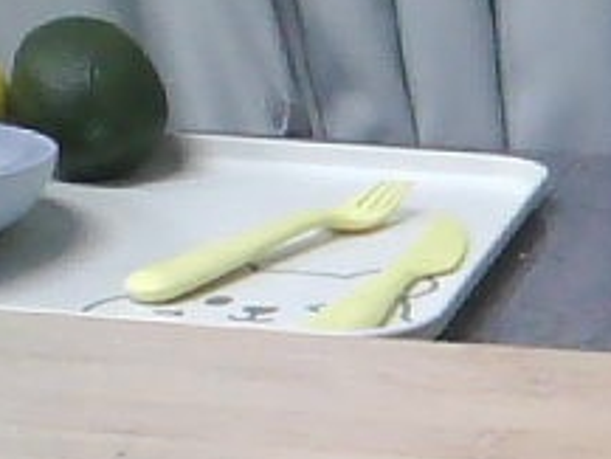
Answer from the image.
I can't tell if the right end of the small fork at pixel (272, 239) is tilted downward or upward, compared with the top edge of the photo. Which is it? up
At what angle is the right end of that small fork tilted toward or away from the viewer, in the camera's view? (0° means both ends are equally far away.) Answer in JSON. {"direction": "away", "degrees": 49}
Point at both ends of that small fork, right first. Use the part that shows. (412, 191) and (126, 289)
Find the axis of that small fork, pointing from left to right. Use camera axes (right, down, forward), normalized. [0.61, -0.22, 0.76]
